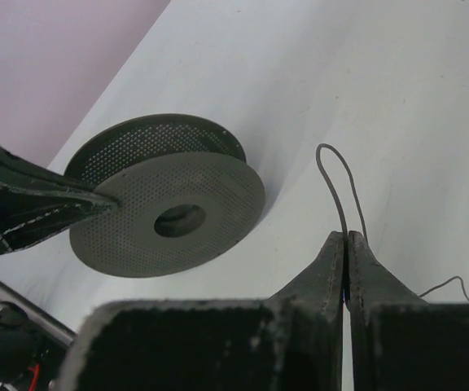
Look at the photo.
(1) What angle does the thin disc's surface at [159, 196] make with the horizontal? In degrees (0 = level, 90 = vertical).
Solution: 90 degrees
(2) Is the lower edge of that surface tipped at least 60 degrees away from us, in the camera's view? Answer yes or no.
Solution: no
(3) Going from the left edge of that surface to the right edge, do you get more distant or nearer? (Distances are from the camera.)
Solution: more distant
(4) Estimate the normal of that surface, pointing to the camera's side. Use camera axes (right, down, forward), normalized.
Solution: (0.36, 0.68, -0.64)
